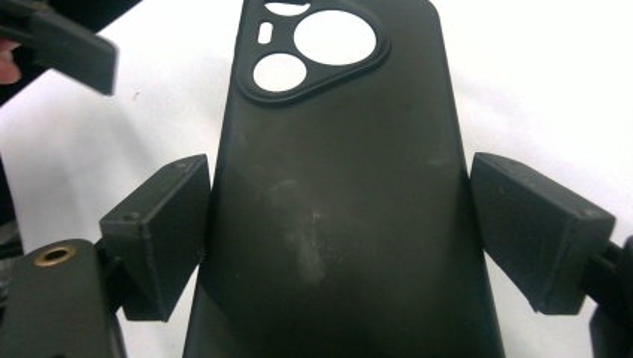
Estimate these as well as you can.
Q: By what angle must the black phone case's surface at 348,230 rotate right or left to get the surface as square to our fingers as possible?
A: turn it right by 2 deg
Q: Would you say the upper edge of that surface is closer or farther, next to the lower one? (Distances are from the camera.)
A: farther
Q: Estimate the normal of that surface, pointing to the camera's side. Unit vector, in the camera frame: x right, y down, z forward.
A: (-0.02, -0.35, -0.94)
